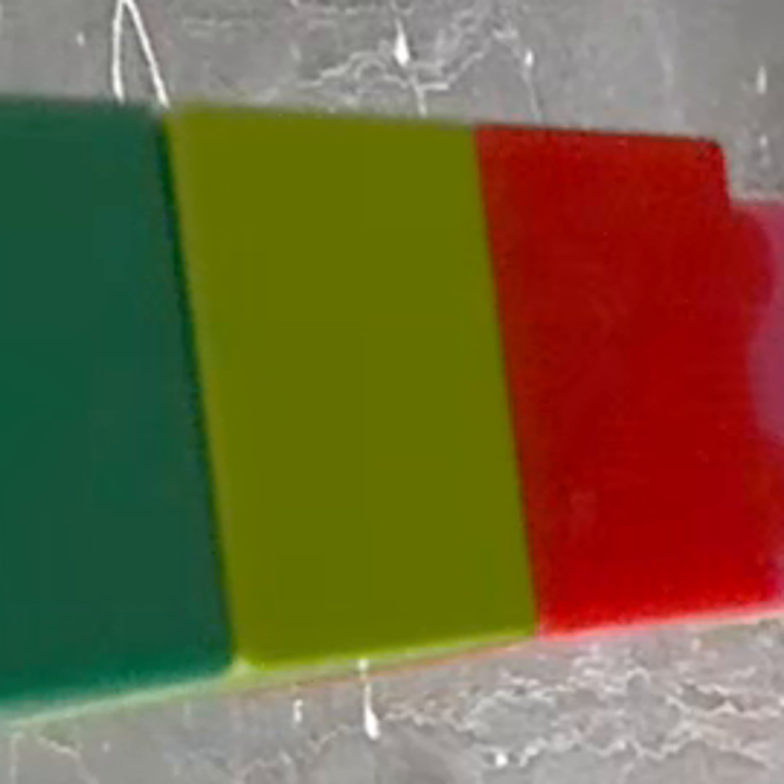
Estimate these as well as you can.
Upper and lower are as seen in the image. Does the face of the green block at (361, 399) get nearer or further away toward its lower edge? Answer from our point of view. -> Nearer.
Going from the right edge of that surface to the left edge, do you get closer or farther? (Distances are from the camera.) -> Closer.
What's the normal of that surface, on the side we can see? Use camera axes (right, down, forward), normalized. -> (0.47, -0.15, -0.87)
